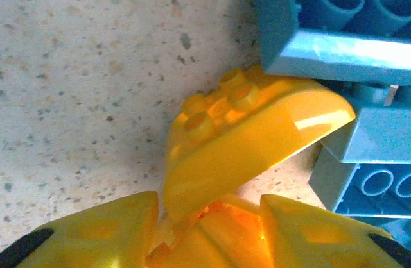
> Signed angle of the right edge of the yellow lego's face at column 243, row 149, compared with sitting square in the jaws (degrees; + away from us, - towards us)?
2
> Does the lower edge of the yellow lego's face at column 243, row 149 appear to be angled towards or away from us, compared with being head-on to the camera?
Away from us
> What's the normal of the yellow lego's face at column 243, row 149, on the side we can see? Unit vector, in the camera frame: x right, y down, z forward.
[0.02, 0.36, -0.93]
